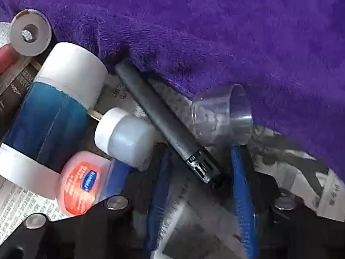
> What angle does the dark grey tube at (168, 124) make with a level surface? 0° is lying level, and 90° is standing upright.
0 deg
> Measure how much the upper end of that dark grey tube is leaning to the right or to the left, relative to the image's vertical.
left by 39 deg
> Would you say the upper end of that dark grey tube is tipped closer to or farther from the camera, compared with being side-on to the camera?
farther
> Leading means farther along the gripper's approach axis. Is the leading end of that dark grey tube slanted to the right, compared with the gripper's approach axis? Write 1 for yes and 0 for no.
0
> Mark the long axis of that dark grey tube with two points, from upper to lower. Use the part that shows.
(120, 62) and (219, 184)
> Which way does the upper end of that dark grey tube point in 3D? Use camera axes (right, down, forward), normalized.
x=-0.59, y=-0.72, z=0.37
